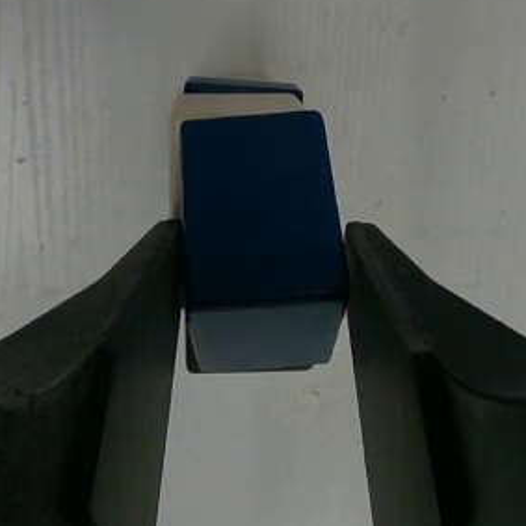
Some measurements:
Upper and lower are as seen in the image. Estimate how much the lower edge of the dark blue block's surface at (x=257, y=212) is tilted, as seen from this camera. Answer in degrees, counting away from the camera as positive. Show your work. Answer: Normal (right, down, forward): (0.00, -0.18, -0.98)
Result: -14
